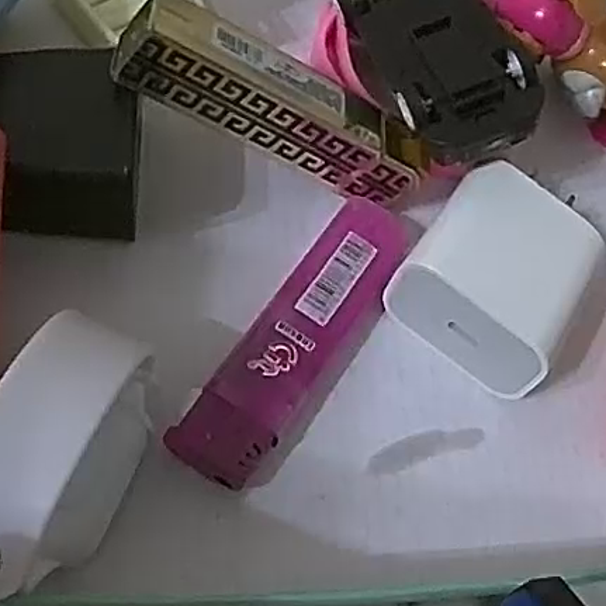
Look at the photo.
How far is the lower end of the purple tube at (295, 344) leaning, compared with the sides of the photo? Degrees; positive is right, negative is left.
-35
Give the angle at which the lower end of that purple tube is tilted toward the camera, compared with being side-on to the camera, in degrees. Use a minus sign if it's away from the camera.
26
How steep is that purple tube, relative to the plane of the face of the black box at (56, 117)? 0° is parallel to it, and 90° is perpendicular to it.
2 degrees
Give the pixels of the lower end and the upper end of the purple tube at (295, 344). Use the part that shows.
(200, 476) and (386, 210)
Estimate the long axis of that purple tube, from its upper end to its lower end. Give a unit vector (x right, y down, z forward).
[-0.51, 0.72, -0.47]
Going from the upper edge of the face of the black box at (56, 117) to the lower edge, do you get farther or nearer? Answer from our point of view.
Nearer
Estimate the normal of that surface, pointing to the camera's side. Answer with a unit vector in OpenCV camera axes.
[0.12, -0.45, -0.88]
